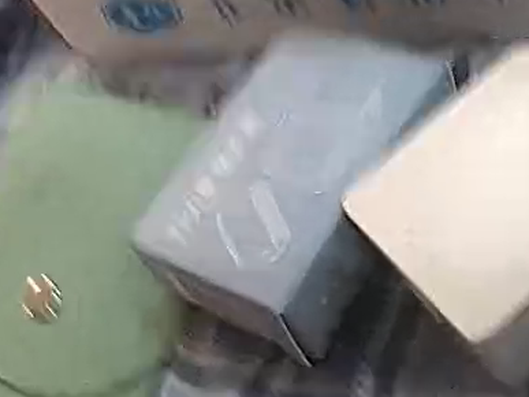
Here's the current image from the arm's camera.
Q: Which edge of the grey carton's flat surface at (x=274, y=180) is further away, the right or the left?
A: The left edge
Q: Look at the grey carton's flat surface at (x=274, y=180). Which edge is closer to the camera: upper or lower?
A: The lower edge
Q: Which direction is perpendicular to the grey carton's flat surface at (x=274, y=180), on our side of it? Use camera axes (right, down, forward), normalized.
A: [-0.45, -0.57, -0.69]
